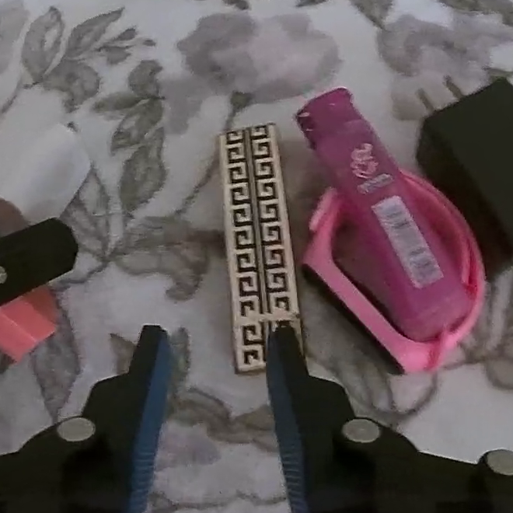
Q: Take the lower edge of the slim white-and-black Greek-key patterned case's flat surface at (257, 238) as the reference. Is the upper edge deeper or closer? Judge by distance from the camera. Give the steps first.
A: Normal (right, down, forward): [-0.17, -0.25, -0.95]
Result: deeper
